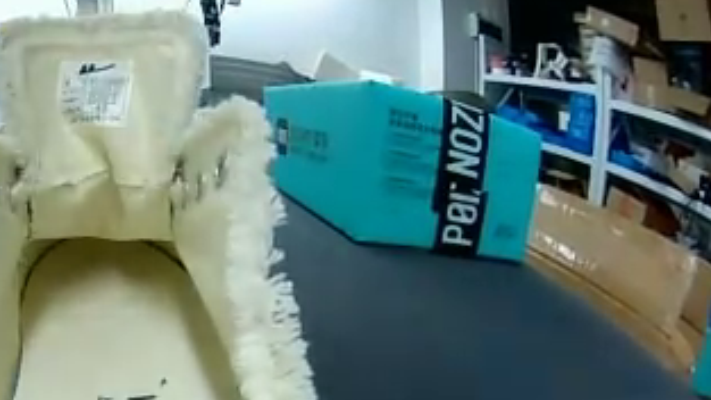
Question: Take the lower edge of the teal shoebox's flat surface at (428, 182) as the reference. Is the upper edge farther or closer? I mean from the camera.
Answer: Closer.

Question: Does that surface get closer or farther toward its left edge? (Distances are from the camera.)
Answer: Closer.

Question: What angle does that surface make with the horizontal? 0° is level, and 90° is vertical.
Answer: 89 deg.

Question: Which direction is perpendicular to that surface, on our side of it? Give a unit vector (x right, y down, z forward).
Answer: x=0.41, y=0.23, z=-0.88

